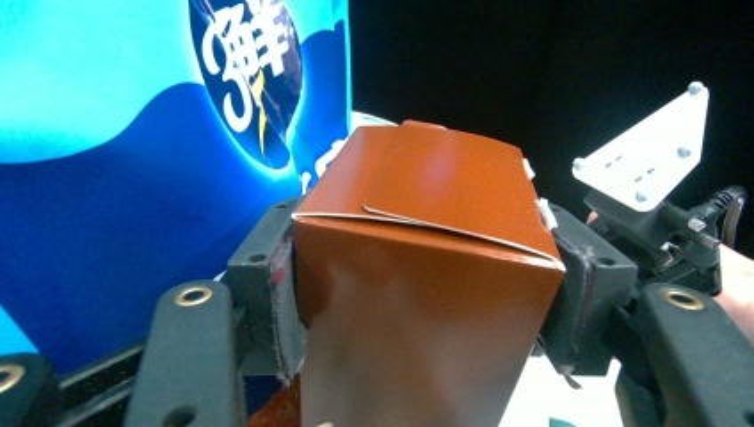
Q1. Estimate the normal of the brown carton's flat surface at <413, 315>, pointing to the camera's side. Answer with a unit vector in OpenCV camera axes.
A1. [-0.12, 0.45, -0.89]

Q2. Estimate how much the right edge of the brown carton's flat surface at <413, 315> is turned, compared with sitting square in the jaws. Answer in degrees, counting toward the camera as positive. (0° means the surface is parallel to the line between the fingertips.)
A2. 7

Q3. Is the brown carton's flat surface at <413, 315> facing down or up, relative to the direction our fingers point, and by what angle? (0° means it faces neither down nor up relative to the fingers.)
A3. down by 9 degrees

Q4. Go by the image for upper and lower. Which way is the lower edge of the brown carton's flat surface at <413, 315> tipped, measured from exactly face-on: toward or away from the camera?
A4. away

